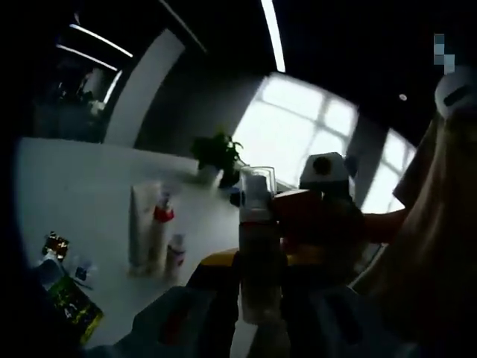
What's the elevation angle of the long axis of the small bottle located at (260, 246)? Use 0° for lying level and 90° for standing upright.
50°
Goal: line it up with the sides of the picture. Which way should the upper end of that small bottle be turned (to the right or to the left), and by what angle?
turn it 4° right
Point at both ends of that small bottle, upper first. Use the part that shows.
(255, 167) and (265, 323)
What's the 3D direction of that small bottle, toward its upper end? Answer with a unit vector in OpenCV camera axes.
[-0.02, -0.92, 0.39]
